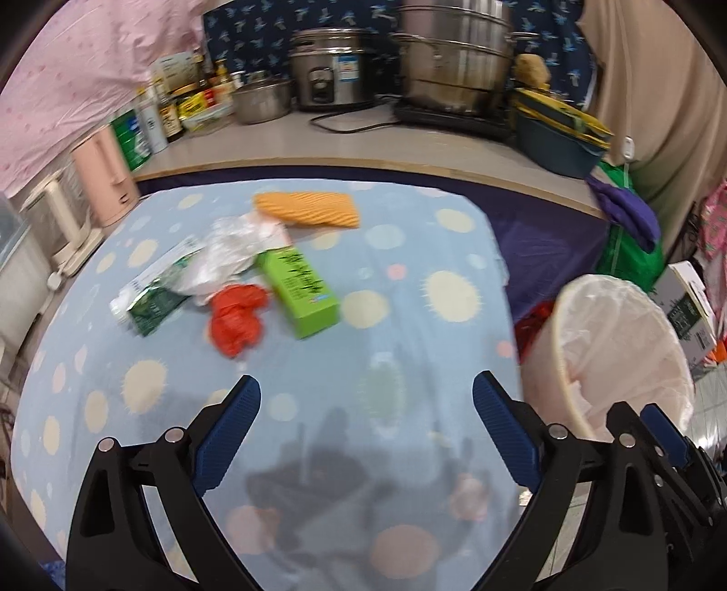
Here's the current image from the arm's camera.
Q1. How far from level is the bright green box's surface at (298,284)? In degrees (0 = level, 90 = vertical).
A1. 6 deg

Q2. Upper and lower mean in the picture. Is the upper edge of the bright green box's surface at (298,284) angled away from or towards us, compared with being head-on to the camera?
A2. Away

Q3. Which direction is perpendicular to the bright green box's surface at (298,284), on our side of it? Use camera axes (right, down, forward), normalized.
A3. x=0.07, y=-0.68, z=-0.73

